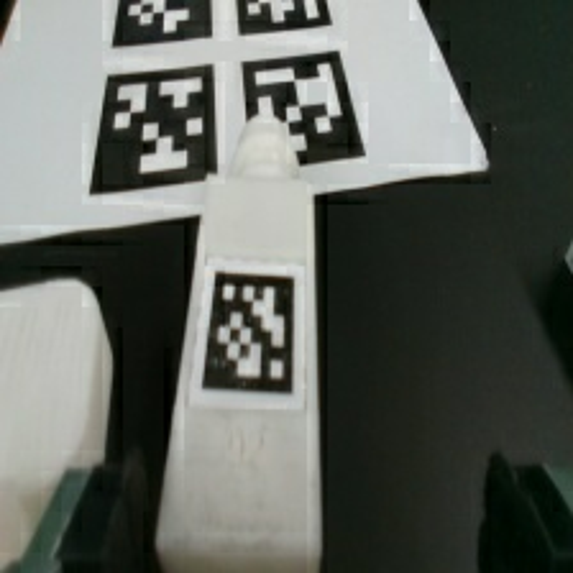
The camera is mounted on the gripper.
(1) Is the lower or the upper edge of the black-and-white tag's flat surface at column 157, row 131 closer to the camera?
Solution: the lower edge
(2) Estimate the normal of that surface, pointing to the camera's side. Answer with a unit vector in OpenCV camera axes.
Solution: (0.01, -0.68, -0.74)
